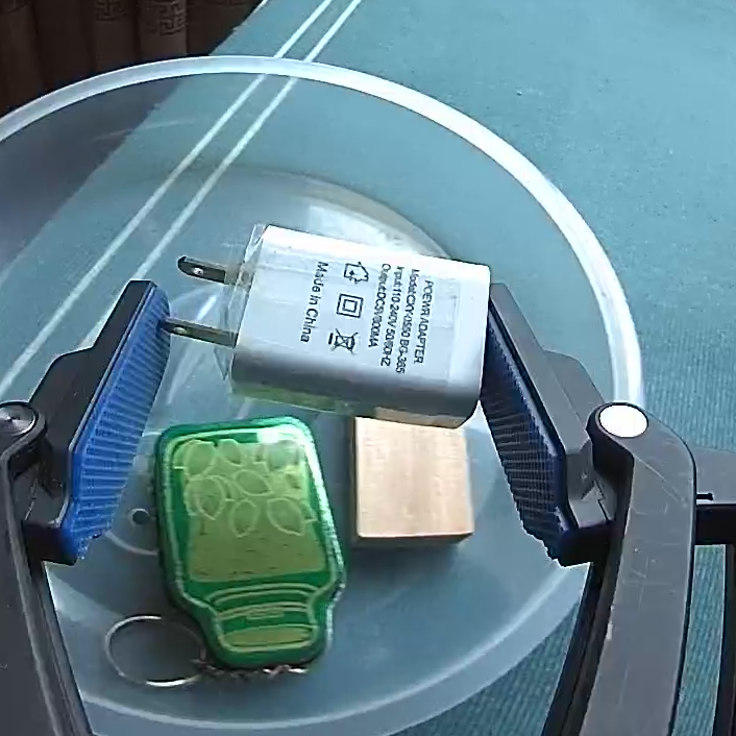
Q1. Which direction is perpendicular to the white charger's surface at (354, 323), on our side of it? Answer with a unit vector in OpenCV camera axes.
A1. x=0.14, y=-0.27, z=-0.95

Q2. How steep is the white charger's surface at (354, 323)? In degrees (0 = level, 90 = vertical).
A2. 13 deg

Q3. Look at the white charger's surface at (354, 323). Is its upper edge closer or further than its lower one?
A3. further

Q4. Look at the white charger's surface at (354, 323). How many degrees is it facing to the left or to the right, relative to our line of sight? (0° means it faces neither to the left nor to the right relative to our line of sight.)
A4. 7 deg to the right

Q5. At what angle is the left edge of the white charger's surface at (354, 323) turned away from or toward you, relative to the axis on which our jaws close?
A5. 3 deg toward me

